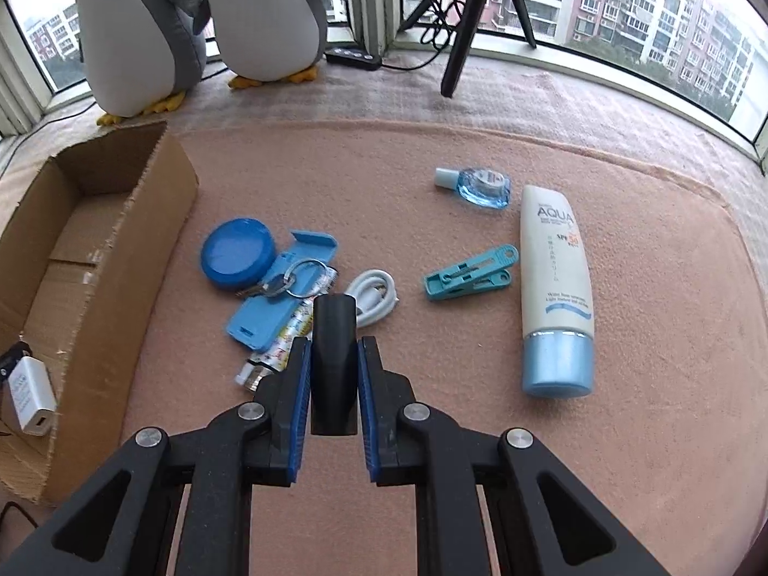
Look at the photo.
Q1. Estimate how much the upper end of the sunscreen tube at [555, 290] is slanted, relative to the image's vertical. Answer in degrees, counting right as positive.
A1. -4

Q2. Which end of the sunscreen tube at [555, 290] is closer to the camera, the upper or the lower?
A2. the lower end

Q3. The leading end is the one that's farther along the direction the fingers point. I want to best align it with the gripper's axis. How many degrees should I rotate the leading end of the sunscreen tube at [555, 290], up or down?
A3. turn it 43 degrees down

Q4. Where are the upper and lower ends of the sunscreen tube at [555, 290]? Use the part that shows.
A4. [540, 182] and [556, 398]

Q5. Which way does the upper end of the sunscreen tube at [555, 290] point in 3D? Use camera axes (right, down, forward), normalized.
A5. (0.20, -0.85, 0.48)

